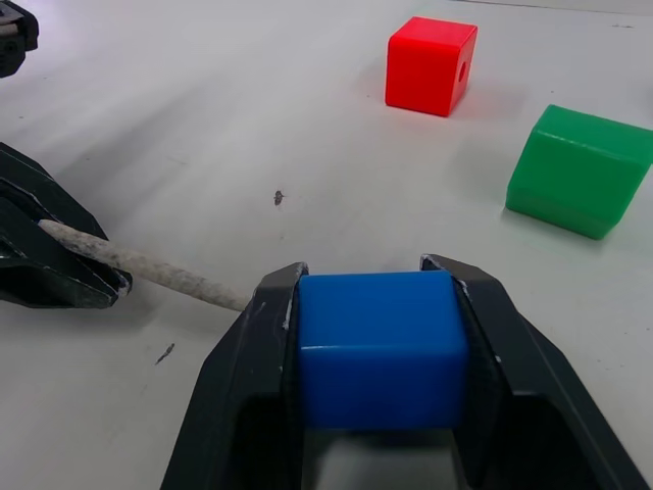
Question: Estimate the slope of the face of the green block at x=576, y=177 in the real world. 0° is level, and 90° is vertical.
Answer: 76°

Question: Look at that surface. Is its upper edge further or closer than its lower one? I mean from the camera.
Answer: Closer

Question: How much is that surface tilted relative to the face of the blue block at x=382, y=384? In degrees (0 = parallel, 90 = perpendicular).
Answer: 30°

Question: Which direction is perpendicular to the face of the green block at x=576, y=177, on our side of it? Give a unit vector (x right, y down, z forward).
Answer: (-0.55, 0.42, -0.72)

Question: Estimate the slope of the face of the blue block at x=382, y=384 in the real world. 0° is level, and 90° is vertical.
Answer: 75°

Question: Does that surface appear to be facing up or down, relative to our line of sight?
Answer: Down

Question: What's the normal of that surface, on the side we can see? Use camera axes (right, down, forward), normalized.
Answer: (-0.06, 0.49, -0.87)

